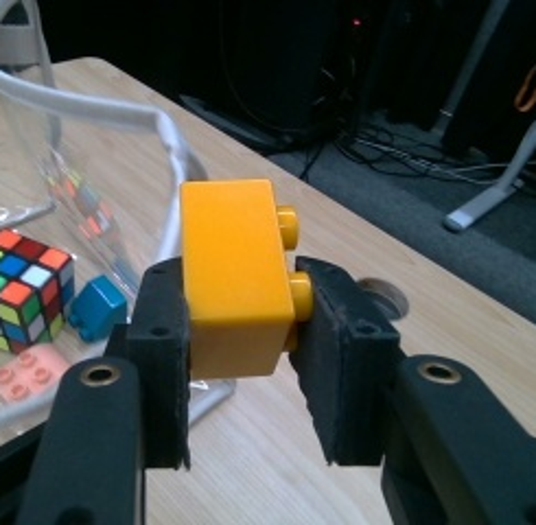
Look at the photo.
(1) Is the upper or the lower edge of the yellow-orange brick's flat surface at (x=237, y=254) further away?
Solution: Upper
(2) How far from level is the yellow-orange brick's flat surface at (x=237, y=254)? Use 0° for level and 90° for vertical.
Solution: 21 degrees
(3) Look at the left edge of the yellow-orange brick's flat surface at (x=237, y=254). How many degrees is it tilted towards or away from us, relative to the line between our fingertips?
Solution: Away by 1 degree
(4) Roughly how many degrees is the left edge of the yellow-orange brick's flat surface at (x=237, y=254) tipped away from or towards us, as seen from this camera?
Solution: Towards by 4 degrees
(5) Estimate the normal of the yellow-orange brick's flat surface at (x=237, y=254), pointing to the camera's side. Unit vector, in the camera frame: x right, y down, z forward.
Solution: x=0.12, y=-0.44, z=-0.89
